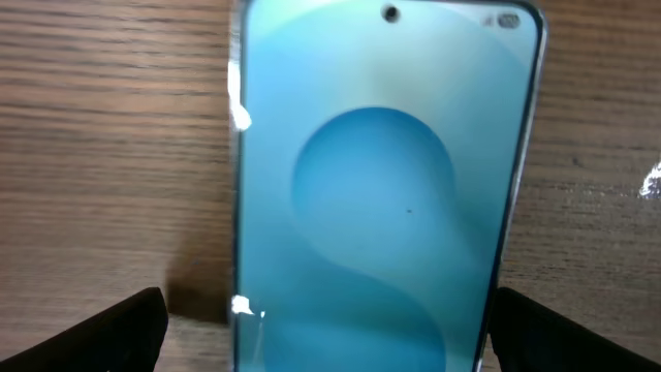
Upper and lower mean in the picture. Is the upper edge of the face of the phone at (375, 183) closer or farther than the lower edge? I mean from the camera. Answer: Closer
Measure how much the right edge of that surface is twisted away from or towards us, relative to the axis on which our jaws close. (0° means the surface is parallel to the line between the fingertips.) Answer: 1° towards us
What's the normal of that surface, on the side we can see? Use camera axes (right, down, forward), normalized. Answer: x=-0.02, y=0.20, z=-0.98
